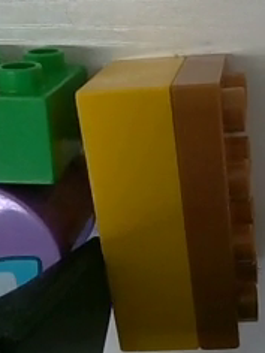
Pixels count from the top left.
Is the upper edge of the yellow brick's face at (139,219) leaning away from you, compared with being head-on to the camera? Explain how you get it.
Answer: Normal (right, down, forward): (-0.21, 0.36, -0.91)
Result: No.
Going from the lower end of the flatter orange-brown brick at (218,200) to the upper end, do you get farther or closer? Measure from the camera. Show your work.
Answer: Ends: upper (206,55); lower (229,347)
Axis, lower to upper (right, down, forward): (-0.12, -0.94, -0.32)
Result: Closer.
